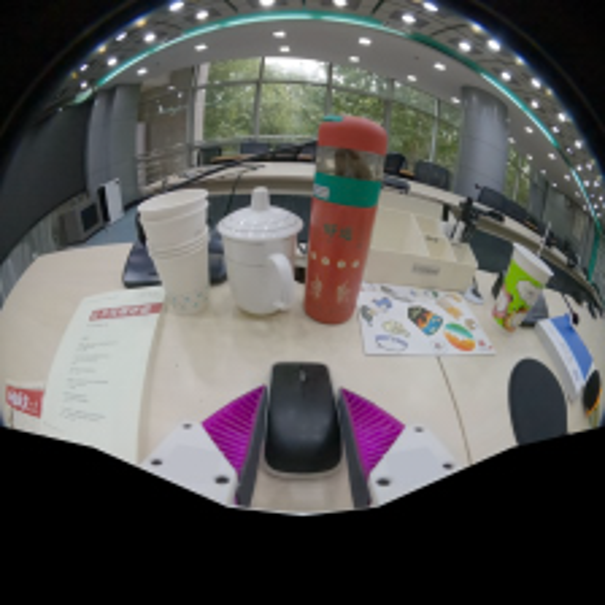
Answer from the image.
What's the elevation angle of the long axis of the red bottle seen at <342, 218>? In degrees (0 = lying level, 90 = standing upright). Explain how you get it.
Ends: lower <326, 323>; upper <353, 116>
Axis, upper to lower (right, down, forward): [-0.07, 0.81, 0.58]
Up: [0.07, -0.78, -0.63]
Result: 87 deg
